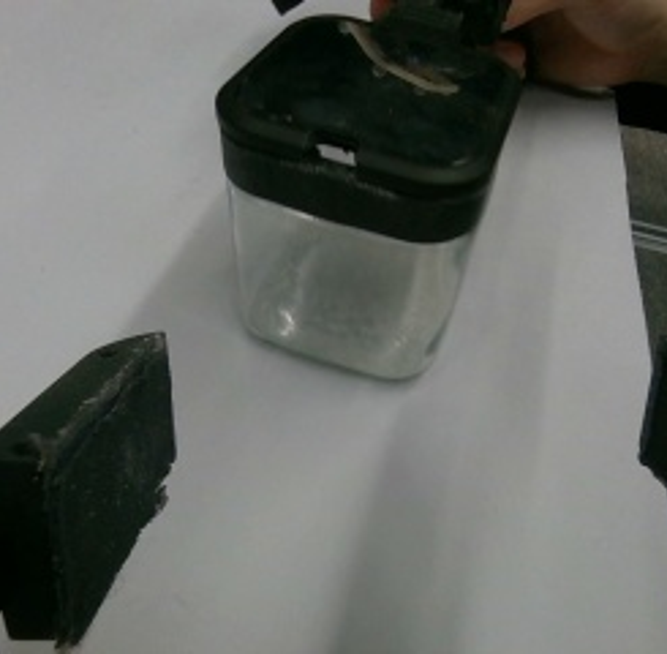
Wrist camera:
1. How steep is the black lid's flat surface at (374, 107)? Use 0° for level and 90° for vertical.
1°
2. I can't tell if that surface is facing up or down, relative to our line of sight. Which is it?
up
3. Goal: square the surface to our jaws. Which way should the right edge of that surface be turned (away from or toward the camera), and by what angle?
turn it 5° toward the camera
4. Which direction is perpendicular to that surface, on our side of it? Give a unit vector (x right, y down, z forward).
[0.05, -0.62, -0.79]
